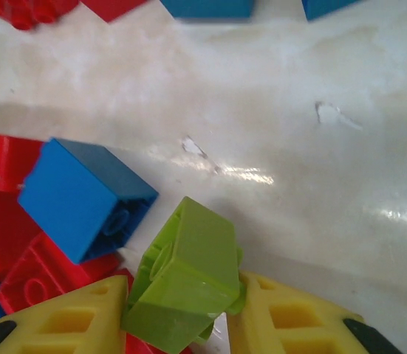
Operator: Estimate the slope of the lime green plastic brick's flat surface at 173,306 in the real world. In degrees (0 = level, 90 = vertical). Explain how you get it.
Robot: Normal (right, down, forward): (-0.02, 0.40, -0.92)
Up: (-0.31, -0.01, -0.95)
Result: 29 degrees.
